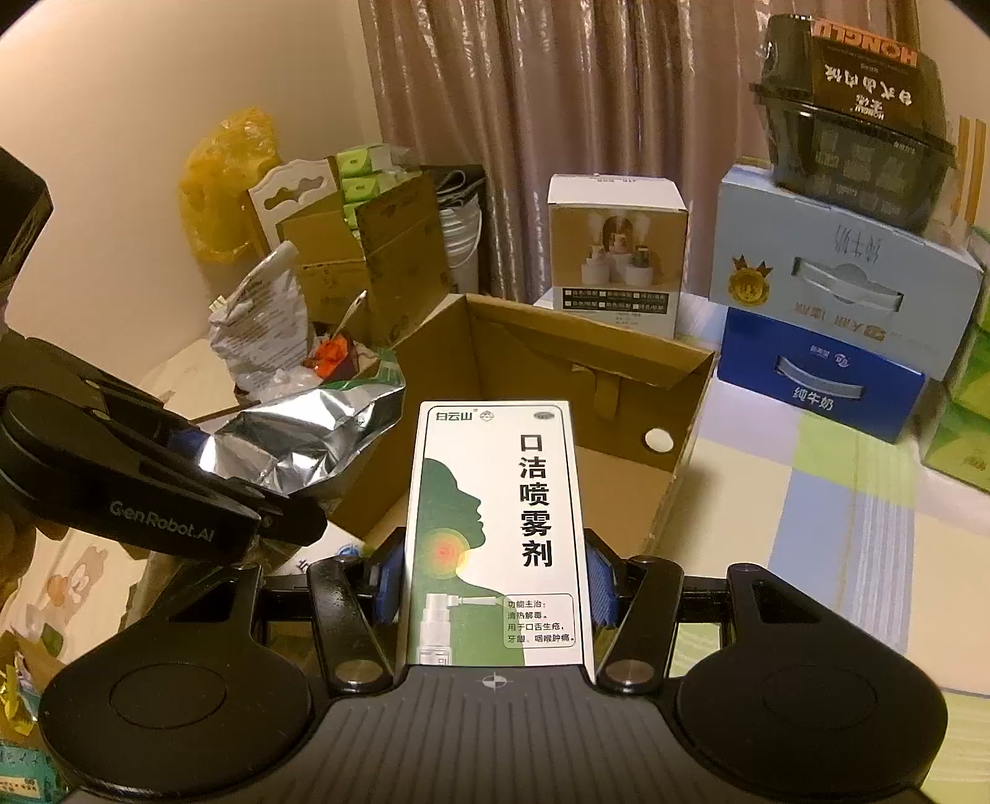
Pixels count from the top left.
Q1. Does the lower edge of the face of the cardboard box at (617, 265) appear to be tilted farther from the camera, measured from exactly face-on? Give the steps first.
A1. Normal (right, down, forward): [-0.17, 0.65, -0.74]
Result: Yes

